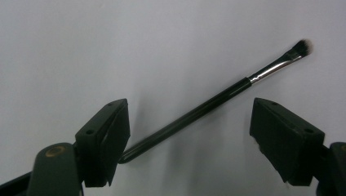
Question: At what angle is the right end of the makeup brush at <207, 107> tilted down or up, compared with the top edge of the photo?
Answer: Up by 32 deg

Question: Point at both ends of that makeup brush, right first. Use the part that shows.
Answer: <311, 43> and <118, 161>

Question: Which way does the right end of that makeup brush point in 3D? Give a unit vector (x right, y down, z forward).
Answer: (0.86, -0.51, 0.06)

